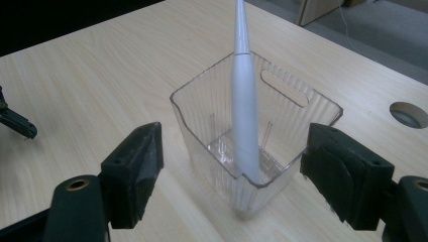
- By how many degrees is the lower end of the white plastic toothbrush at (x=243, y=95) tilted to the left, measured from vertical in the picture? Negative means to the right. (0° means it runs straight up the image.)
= -2
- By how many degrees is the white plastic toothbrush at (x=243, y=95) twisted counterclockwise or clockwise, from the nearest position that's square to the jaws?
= Counterclockwise by 3°.
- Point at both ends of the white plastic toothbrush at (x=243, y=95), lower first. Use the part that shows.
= (x=246, y=183) and (x=240, y=0)
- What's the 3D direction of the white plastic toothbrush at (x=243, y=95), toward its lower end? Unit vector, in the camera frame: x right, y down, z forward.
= x=0.04, y=1.00, z=0.07
